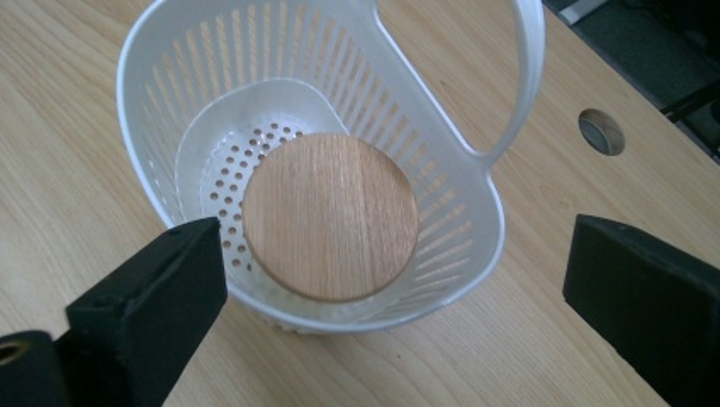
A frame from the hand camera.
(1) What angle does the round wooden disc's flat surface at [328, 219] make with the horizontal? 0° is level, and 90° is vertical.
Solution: 1 degree
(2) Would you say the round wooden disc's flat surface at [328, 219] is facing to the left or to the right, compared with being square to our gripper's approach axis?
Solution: Right
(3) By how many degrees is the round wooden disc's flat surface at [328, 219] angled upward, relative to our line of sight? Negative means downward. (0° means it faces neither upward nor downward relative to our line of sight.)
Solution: 20
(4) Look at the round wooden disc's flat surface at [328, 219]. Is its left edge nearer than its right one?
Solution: Yes
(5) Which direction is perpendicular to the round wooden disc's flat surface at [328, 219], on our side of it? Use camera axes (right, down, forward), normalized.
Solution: (0.24, -0.37, -0.90)
